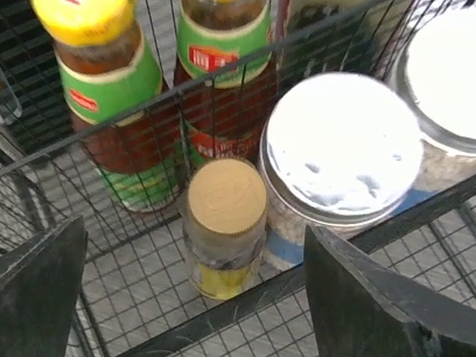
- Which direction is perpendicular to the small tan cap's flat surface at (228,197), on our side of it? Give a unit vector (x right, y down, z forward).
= [0.06, -0.31, -0.95]
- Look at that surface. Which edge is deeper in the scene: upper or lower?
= Upper
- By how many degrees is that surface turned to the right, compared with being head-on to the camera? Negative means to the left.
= 3
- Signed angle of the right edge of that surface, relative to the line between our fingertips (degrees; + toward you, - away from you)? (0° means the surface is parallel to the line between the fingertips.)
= 1
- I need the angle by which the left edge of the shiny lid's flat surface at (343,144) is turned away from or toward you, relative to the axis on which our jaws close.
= Away by 3 deg
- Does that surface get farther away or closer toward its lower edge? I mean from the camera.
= Closer
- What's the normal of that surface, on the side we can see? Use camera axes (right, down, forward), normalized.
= [0.02, -0.29, -0.96]
